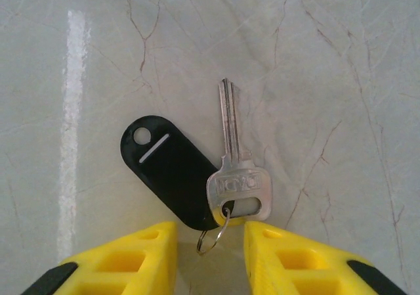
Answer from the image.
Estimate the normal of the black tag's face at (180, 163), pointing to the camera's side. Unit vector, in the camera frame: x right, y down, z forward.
(0.07, -0.01, -1.00)

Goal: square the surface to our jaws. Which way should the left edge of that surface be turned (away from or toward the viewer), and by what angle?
Turn it 4 degrees away from the viewer

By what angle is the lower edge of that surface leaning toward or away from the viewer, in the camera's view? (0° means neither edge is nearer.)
3 degrees away from the viewer

